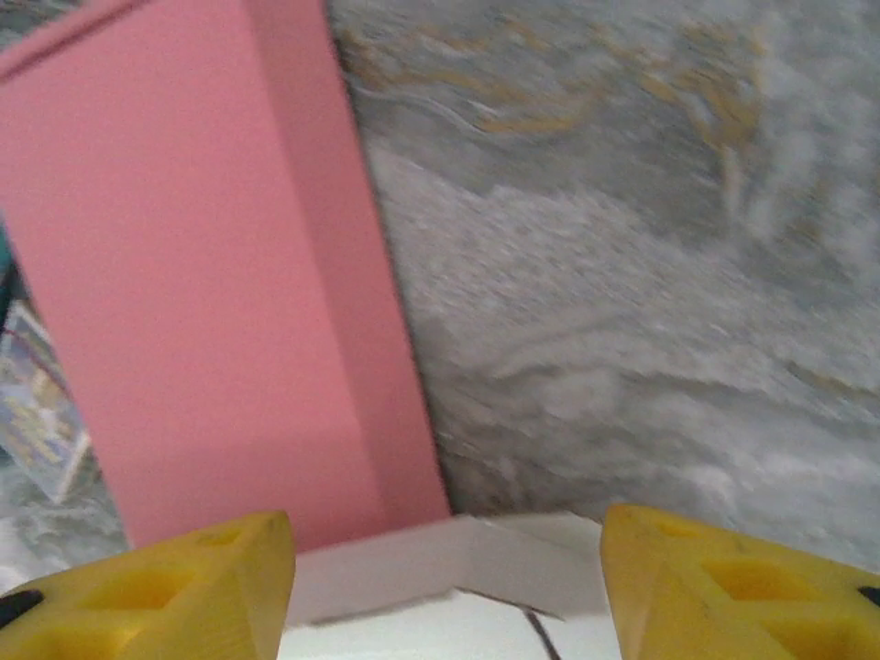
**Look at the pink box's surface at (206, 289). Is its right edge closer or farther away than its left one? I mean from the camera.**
closer

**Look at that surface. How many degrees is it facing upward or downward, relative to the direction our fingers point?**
upward by 8 degrees

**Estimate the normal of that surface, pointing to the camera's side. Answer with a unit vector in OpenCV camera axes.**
(-0.36, 0.28, -0.89)

